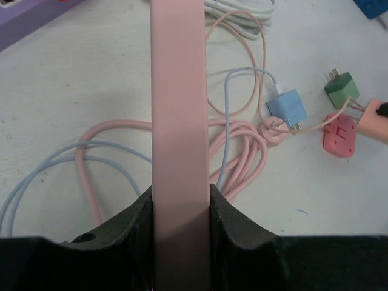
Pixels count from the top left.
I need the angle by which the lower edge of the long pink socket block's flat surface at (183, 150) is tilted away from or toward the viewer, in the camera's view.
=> 3° toward
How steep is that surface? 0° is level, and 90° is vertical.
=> 26°
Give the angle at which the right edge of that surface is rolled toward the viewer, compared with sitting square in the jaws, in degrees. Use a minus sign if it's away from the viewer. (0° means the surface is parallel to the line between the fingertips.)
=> 1
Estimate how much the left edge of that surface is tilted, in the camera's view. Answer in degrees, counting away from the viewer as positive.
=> 3
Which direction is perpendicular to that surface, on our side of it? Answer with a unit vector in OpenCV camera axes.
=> [-0.01, -0.07, -1.00]
